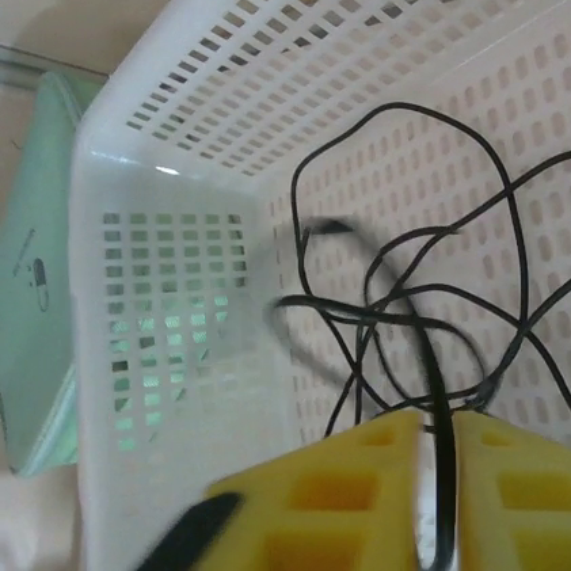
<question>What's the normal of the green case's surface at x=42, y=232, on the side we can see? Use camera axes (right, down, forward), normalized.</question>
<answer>(-0.78, 0.05, -0.62)</answer>
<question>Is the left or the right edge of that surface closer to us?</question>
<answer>Right</answer>
